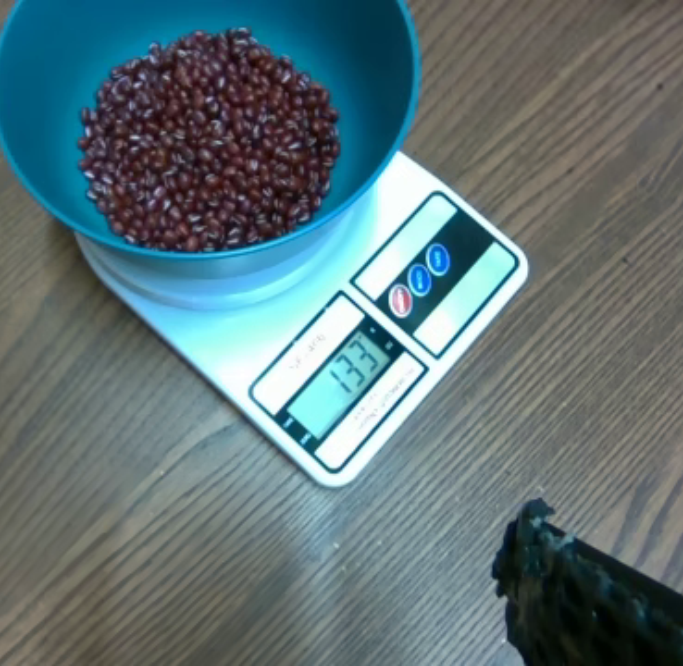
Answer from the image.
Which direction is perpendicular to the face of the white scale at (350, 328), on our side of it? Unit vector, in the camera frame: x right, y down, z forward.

(0.20, -0.22, -0.96)

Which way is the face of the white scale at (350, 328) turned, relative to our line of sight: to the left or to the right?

right

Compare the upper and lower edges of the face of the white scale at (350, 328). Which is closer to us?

lower

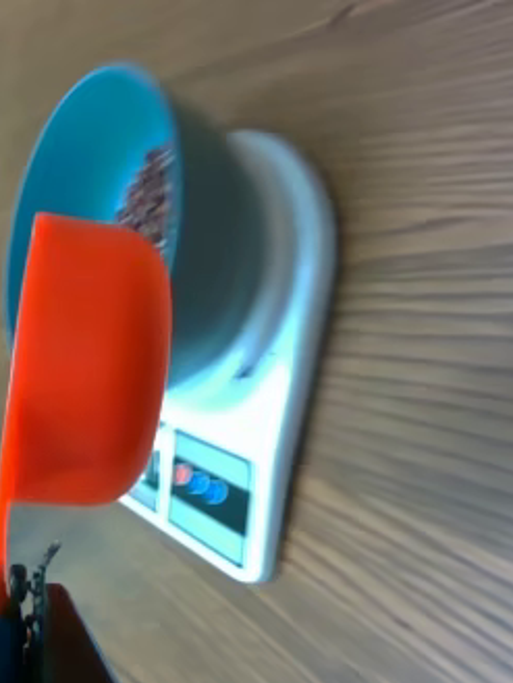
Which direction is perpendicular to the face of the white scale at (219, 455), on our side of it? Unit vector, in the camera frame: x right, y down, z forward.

(-0.74, -0.02, -0.68)

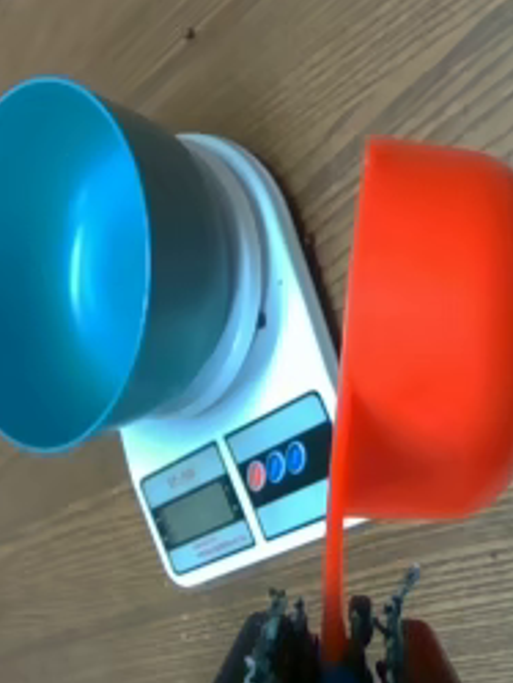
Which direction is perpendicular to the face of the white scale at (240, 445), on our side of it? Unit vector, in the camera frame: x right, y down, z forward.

(-0.67, 0.10, -0.73)

